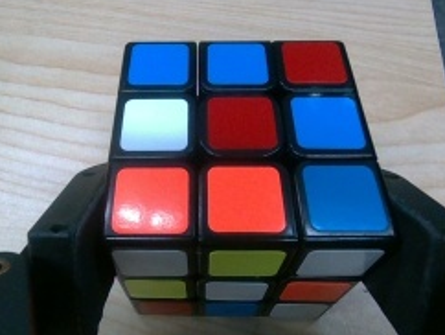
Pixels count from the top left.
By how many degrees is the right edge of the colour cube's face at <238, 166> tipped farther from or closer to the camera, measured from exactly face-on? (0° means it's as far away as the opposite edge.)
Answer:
farther by 6 deg
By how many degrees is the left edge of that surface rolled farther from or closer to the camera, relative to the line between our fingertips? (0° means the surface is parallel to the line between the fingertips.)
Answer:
farther by 1 deg
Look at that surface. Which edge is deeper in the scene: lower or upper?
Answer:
upper
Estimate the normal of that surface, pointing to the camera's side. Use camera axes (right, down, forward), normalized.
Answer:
[0.06, -0.53, -0.85]
